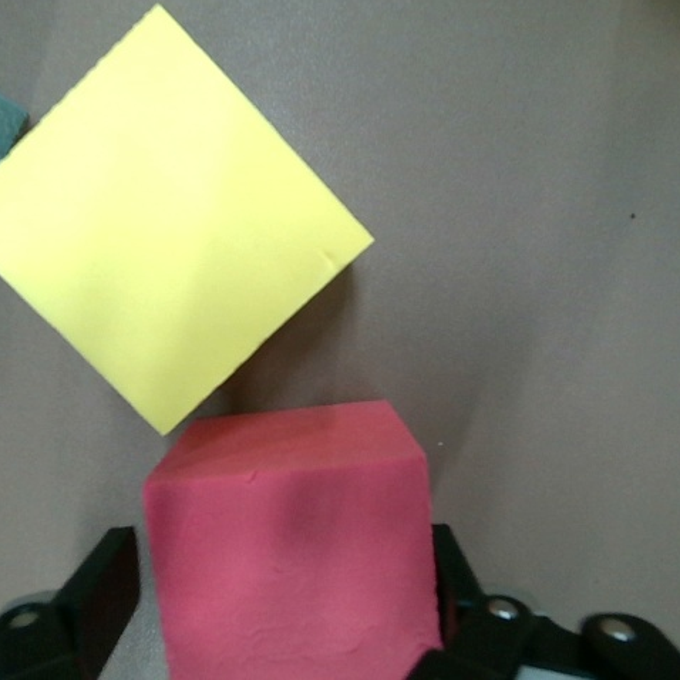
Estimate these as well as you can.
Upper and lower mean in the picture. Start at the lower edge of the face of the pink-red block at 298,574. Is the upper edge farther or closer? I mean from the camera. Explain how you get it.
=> Normal (right, down, forward): (0.06, 0.09, -0.99)
Result: Closer
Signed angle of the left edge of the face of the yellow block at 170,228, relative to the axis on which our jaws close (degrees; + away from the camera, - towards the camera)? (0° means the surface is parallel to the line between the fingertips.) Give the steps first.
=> Normal (right, down, forward): (0.08, 0.11, -0.99)
Line between the fingertips: (1.00, -0.01, 0.05)
Result: -2
